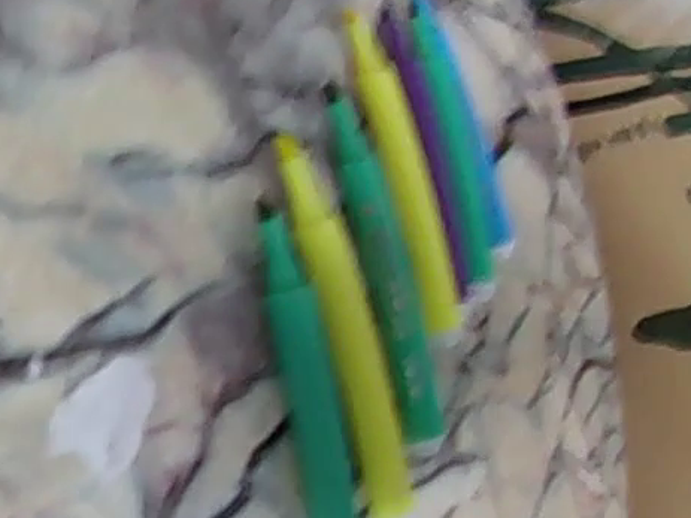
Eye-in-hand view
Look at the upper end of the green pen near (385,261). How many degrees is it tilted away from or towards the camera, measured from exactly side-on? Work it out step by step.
Ends: upper (328,84); lower (424,444)
Axis, lower to upper (right, down, forward): [-0.25, -0.97, -0.07]
Result: 5° towards the camera
